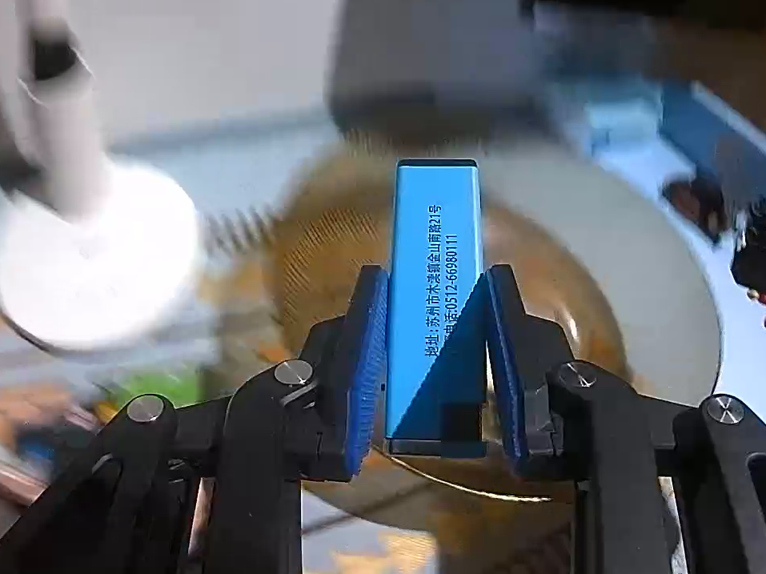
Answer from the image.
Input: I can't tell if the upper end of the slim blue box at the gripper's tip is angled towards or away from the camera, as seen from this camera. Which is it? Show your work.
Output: Ends: upper (x=435, y=160); lower (x=435, y=457)
Axis, lower to upper (right, down, forward): (0.06, -0.91, 0.41)
Result: away
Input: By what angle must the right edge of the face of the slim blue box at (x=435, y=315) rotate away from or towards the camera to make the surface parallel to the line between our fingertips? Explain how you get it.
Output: Normal (right, down, forward): (-0.06, -0.41, -0.91)
Line between the fingertips: (1.00, 0.02, -0.08)
Result: 0 degrees
